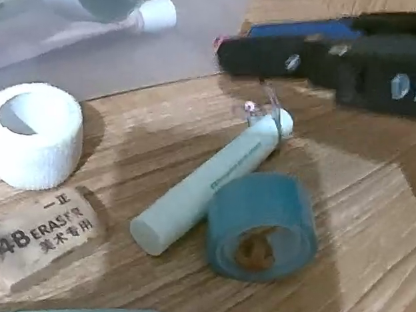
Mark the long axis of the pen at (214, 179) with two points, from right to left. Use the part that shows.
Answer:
(286, 110) and (138, 245)
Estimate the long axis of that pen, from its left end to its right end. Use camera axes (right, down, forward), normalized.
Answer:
[0.54, -0.44, 0.72]
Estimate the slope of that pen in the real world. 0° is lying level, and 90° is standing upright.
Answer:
0°
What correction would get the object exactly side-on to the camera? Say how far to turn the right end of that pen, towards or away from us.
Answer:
turn it 48° towards us
